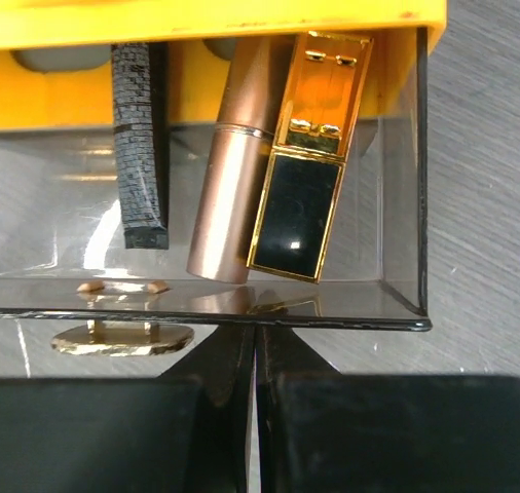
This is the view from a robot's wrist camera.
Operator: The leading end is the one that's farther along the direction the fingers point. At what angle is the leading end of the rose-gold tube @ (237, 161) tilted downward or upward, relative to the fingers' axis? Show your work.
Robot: Ends: upper (264, 30); lower (213, 280)
Axis, lower to upper (right, down, forward): x=0.21, y=-0.97, z=-0.12
Fingers: x=0.00, y=-0.76, z=0.65
Result: upward by 48 degrees
